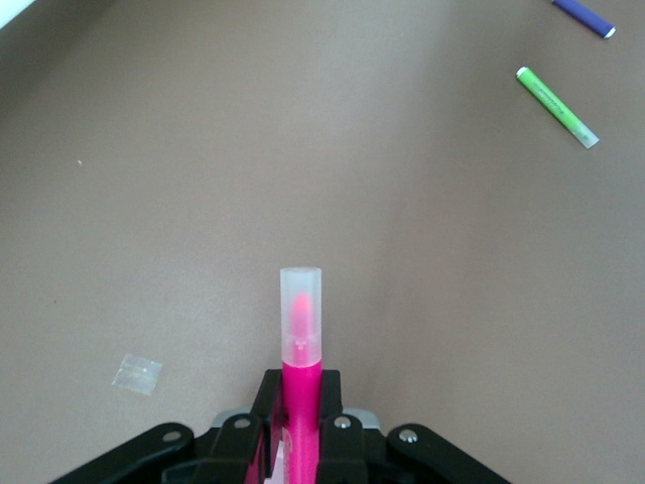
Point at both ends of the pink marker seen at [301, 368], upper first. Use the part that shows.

[301, 267] and [302, 483]

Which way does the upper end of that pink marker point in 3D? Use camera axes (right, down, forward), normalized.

x=0.00, y=-1.00, z=0.02

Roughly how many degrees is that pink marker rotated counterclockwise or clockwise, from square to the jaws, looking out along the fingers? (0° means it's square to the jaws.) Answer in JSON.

{"direction": "CW", "degrees": 1}

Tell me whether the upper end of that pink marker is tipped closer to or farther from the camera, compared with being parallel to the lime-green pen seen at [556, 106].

Closer.

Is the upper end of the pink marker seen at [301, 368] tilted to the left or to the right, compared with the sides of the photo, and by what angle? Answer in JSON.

{"direction": "none", "degrees": 0}

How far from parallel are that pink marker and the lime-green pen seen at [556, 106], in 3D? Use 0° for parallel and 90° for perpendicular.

40°.

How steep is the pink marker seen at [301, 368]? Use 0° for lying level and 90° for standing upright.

19°.

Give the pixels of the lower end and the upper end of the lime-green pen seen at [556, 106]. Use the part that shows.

[593, 145] and [519, 69]

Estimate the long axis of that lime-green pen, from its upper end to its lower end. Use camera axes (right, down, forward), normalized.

x=0.64, y=0.76, z=-0.13

